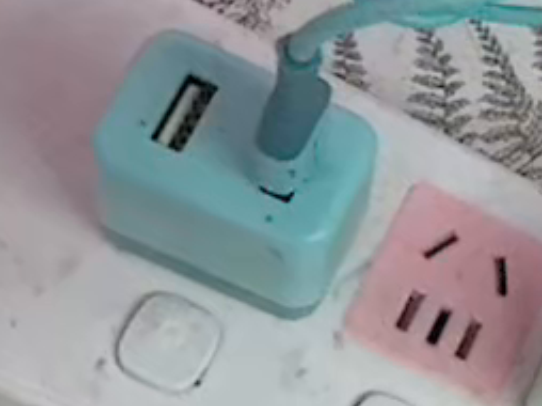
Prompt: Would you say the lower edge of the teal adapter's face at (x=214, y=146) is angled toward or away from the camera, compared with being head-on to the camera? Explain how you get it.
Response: Normal (right, down, forward): (0.05, -0.32, -0.95)
Result: toward

